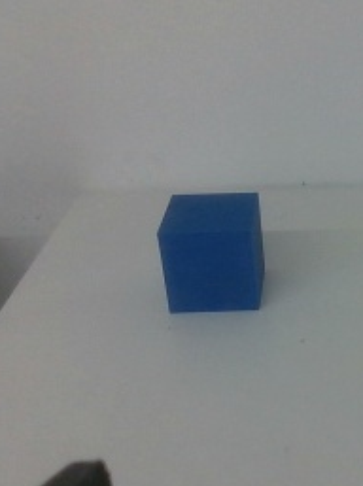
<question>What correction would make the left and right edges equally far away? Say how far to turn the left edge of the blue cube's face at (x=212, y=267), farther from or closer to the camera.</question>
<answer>Turn it 6° closer to the camera.</answer>
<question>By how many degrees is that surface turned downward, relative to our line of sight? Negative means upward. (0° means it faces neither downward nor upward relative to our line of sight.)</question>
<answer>34</answer>
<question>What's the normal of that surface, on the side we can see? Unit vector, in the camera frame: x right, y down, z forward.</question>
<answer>[-0.12, 0.53, -0.84]</answer>
